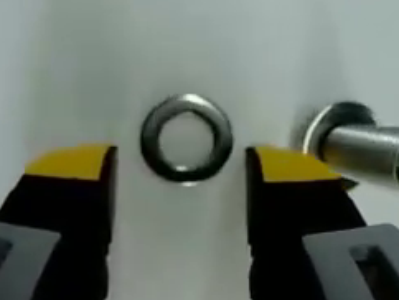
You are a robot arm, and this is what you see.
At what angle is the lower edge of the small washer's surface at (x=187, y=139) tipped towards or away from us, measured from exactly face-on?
away by 5°
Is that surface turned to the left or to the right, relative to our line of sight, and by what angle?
right by 2°
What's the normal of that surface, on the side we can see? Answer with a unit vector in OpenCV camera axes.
x=0.07, y=0.12, z=-0.99
